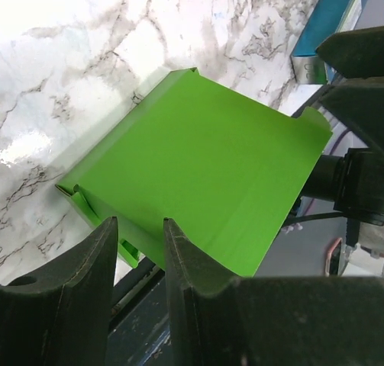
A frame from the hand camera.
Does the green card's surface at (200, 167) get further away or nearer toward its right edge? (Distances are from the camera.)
Further away.
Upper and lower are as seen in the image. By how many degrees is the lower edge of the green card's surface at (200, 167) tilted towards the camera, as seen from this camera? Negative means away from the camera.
31
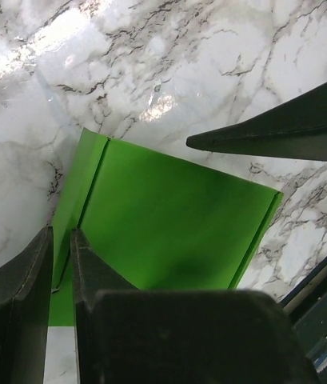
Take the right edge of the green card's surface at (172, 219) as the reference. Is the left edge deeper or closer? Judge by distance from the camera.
Closer.
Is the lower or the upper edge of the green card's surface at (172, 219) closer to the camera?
The upper edge.
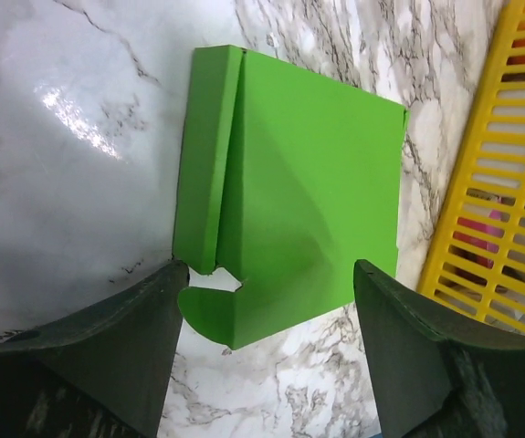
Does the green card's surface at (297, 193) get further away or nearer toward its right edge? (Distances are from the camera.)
Further away.
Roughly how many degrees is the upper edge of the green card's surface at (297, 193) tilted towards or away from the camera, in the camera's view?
7° towards the camera.
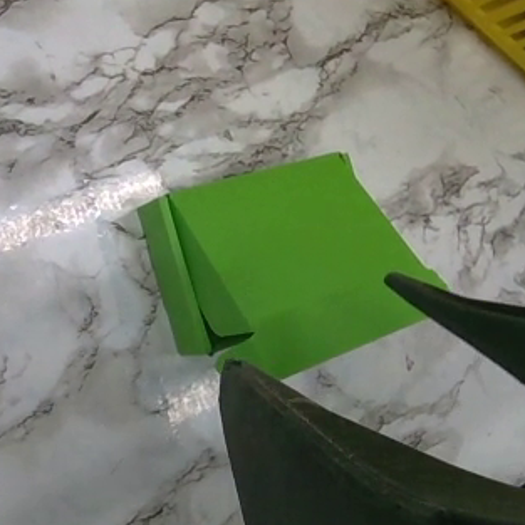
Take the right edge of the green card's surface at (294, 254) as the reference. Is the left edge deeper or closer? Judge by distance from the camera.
Closer.
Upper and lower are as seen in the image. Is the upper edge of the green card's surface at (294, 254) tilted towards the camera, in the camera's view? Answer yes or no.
No.
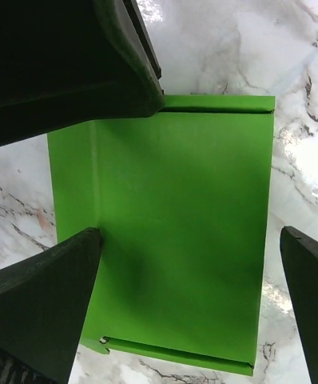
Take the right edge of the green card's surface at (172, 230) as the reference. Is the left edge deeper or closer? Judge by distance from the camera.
Deeper.
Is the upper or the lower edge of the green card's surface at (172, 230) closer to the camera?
The upper edge.
